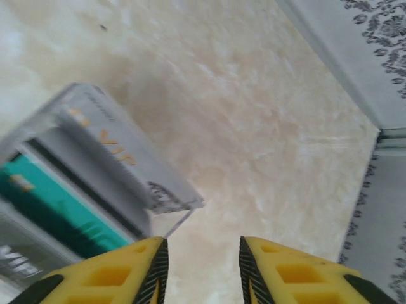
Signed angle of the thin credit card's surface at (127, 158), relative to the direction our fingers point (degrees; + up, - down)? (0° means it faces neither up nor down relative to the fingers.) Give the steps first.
Normal (right, down, forward): [-0.29, 0.65, -0.70]
Fingers: [0.00, -0.42, 0.91]
Result: -18
